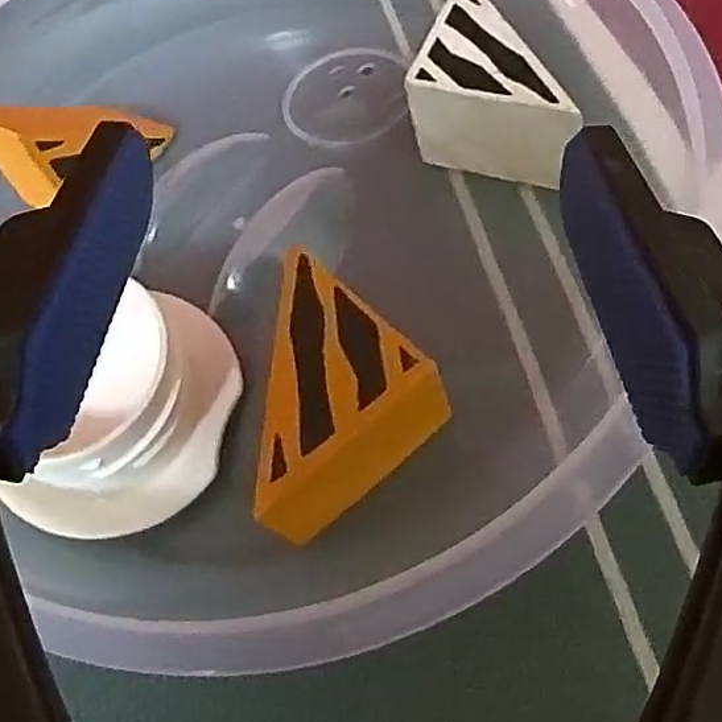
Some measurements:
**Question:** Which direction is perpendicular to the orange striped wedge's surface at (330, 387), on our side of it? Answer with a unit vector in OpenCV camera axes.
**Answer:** x=-0.18, y=-0.40, z=-0.90

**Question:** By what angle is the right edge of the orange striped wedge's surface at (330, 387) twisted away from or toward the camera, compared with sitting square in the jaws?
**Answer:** Toward by 11 degrees.

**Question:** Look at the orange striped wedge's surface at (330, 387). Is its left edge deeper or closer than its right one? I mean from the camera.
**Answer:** Deeper.

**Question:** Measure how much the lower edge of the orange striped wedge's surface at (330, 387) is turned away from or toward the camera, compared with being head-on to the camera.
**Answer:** Toward by 22 degrees.

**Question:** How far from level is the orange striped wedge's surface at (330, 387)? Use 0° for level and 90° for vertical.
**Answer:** 2 degrees.

